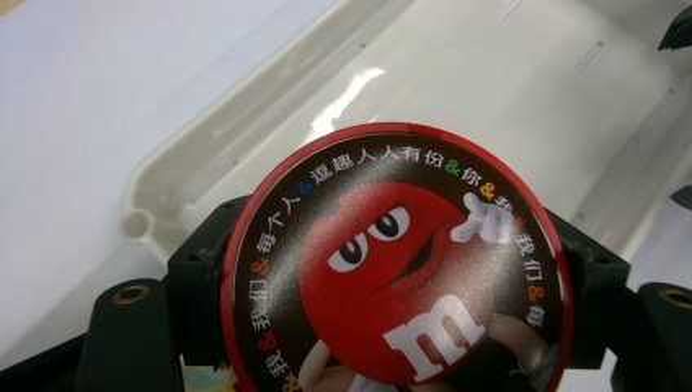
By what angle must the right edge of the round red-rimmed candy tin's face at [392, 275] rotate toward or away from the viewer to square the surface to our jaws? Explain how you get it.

Normal (right, down, forward): [0.01, -0.11, -0.99]
Line between the fingertips: [1.00, 0.00, 0.00]
Result: 0°

